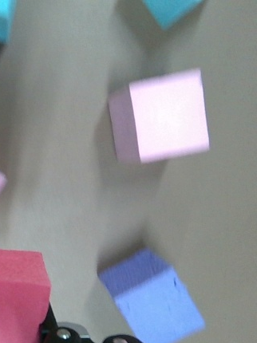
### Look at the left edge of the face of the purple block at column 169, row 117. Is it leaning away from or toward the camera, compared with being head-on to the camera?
Toward

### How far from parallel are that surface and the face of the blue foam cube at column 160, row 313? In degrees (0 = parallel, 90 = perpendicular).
1 deg

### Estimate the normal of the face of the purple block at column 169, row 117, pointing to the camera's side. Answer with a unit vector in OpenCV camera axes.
(0.35, 0.03, -0.93)

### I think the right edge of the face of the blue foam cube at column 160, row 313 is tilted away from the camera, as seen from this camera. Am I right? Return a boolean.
True

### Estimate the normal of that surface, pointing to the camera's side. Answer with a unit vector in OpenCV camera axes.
(0.34, 0.03, -0.94)

